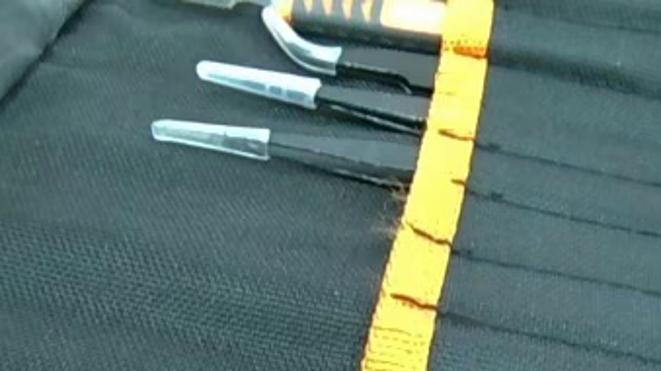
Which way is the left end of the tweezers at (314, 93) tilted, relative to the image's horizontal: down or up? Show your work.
Ends: left (197, 69); right (426, 117)
Result: up

